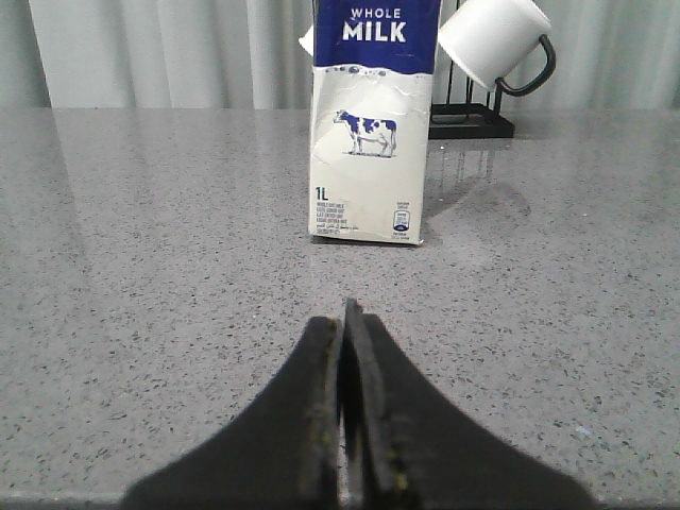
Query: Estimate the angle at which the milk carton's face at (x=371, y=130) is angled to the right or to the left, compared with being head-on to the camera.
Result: 6 degrees to the left
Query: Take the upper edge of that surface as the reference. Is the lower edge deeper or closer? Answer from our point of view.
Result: Deeper
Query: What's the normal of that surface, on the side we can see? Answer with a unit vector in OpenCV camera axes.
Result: x=-0.15, y=0.45, z=-0.88
